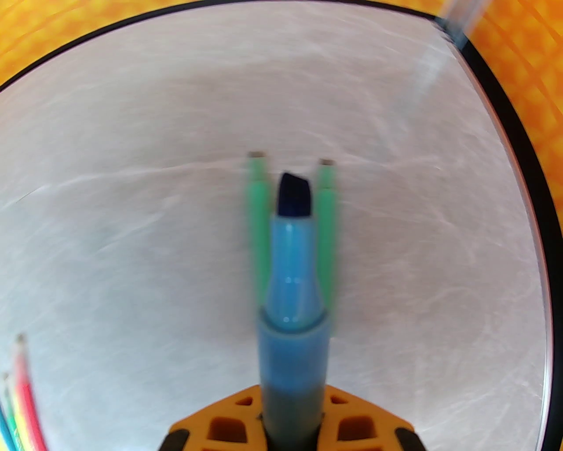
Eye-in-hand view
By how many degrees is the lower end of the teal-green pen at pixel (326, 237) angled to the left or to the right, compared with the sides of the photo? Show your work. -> Ends: lower (326, 316); upper (325, 159)
Result: 0 deg
